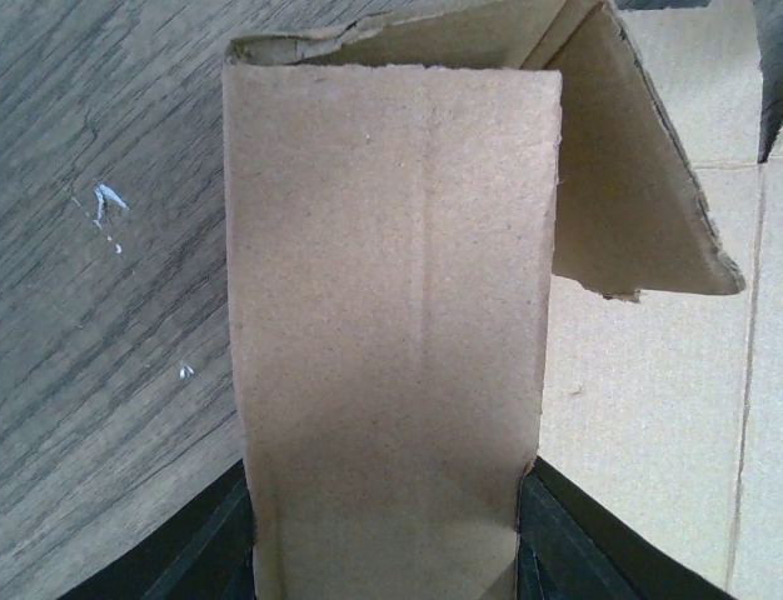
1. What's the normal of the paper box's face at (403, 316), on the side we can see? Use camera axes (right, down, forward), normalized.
[0.07, 0.16, -0.98]
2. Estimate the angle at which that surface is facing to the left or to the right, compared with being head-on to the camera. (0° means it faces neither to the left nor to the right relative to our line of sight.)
5° right
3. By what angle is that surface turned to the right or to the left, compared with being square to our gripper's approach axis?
4° right
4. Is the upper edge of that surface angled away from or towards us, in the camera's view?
towards
